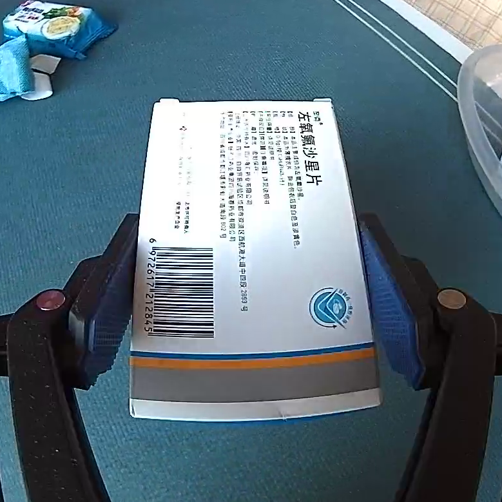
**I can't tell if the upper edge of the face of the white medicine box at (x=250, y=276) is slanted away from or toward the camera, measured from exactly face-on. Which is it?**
Away

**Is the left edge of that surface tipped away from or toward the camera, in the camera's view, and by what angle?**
2 degrees toward

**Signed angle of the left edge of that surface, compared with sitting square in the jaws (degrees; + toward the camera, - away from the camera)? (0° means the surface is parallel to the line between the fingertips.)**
2

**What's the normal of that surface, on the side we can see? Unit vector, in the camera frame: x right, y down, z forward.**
(0.04, -0.31, -0.95)

